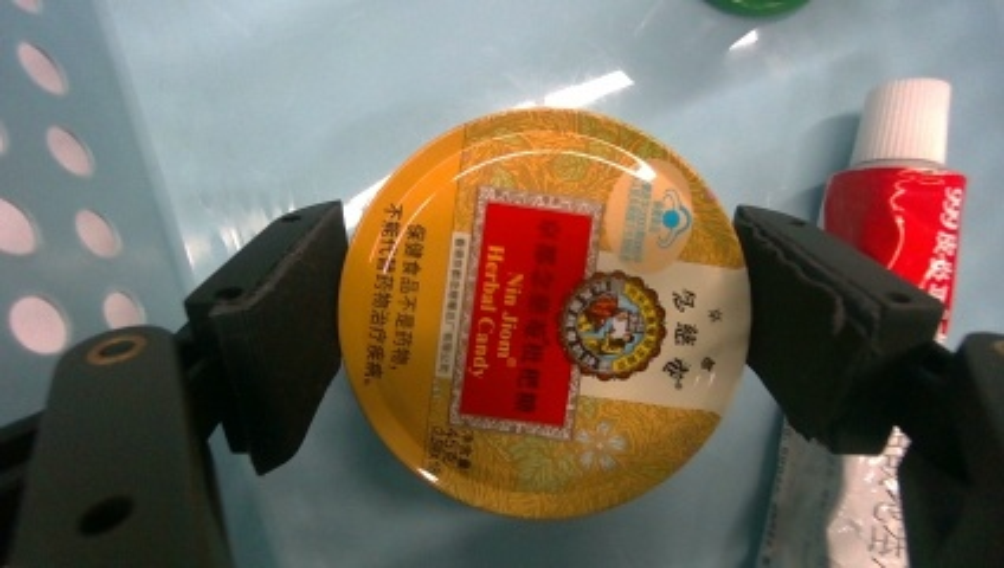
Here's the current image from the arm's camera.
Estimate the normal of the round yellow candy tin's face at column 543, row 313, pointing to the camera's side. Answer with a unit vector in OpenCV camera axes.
x=0.01, y=0.02, z=-1.00
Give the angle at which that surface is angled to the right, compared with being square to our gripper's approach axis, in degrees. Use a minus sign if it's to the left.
1
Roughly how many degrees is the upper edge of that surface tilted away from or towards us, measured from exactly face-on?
4° towards us
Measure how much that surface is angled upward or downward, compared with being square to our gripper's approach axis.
17° upward
